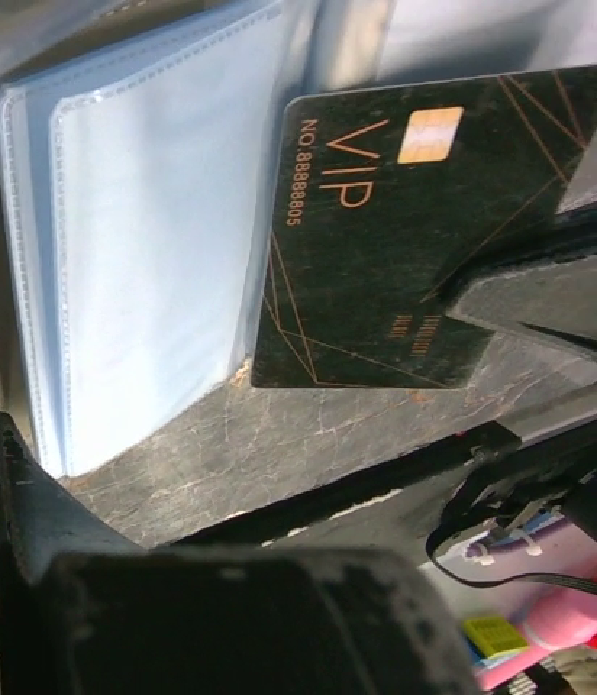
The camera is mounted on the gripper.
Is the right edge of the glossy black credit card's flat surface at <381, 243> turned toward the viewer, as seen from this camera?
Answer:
No
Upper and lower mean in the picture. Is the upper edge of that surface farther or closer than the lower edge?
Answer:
Closer
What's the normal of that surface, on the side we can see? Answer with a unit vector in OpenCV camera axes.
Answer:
(0.26, 0.71, -0.66)
